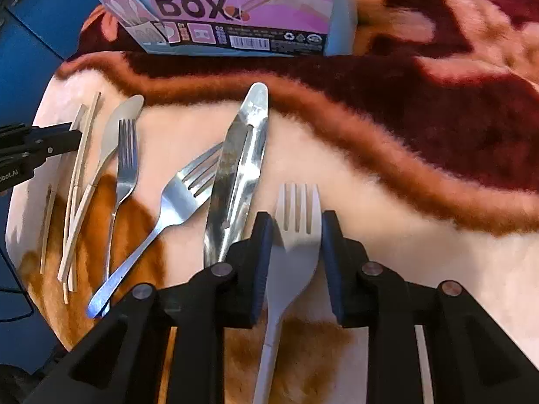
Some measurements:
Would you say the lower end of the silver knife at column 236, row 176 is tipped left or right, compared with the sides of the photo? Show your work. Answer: Ends: lower column 213, row 269; upper column 263, row 83
Result: Left
